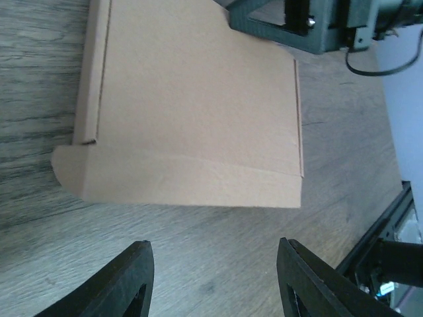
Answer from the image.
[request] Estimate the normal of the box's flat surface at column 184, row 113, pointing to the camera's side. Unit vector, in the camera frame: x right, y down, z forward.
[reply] (0.63, -0.16, -0.76)
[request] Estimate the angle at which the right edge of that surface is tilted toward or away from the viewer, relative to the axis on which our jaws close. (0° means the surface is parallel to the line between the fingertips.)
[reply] Away by 40°.
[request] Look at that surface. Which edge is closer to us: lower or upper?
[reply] Lower.
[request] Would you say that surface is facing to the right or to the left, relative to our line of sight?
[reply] Right.
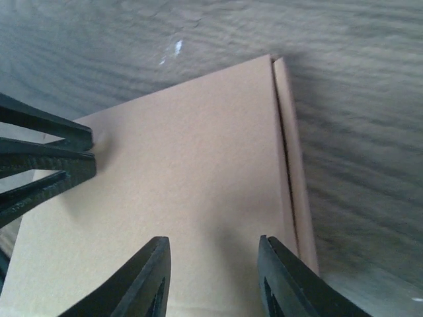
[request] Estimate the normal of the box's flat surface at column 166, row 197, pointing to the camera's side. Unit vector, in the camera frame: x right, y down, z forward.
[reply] (-0.45, -0.26, -0.85)
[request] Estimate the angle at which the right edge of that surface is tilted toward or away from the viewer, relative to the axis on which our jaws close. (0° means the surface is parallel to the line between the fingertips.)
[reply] Toward by 26°.
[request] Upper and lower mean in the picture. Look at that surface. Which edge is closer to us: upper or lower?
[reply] Lower.
